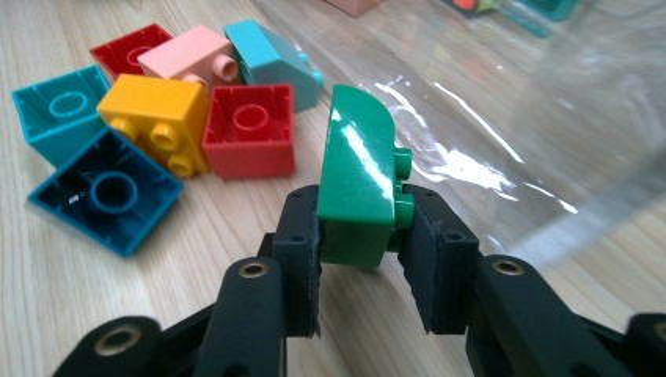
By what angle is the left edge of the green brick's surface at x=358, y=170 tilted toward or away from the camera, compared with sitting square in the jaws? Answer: 1 degree away from the camera
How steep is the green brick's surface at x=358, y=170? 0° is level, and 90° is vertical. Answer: 4 degrees
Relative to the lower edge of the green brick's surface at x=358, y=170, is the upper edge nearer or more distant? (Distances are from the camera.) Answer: more distant
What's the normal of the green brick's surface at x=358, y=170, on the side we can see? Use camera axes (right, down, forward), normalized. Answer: (-0.01, -0.50, -0.87)
